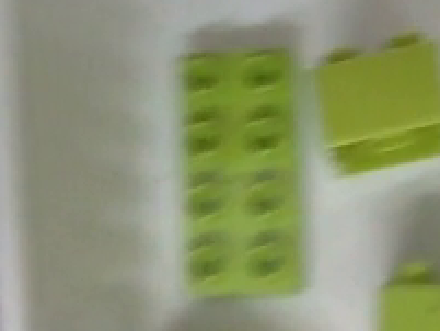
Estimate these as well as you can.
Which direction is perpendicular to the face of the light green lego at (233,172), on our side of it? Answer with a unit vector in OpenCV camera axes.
(-0.25, -0.14, -0.96)
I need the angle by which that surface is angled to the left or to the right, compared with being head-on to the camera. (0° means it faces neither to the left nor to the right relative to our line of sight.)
14° left.
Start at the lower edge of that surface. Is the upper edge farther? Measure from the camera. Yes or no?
Yes.
